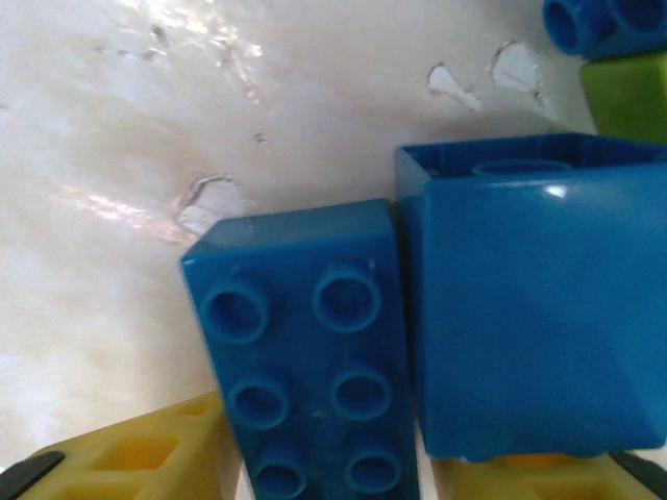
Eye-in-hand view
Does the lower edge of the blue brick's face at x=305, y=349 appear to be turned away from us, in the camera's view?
yes

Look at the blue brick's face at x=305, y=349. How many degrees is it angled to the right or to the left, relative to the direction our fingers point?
left by 2°

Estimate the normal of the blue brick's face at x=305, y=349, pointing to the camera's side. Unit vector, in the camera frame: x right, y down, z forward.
(-0.03, 0.38, -0.93)

